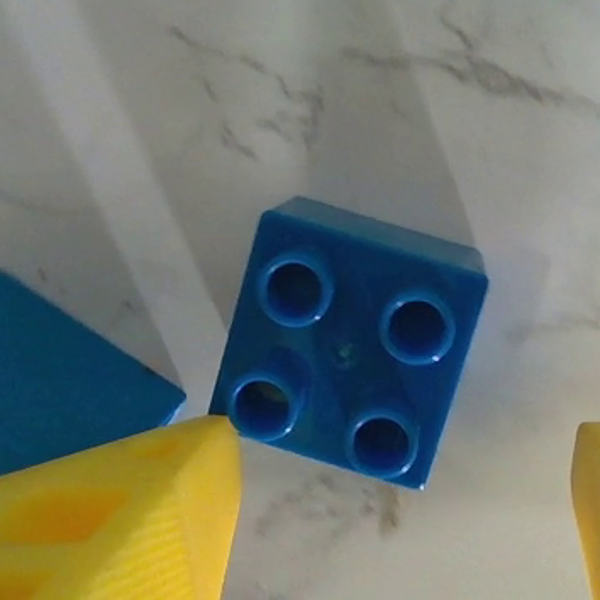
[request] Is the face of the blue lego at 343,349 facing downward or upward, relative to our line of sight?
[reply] Downward.
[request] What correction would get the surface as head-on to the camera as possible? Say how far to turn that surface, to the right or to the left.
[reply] Turn it to the right by 10°.
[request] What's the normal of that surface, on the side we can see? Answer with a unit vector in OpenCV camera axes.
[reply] x=-0.22, y=0.18, z=-0.96
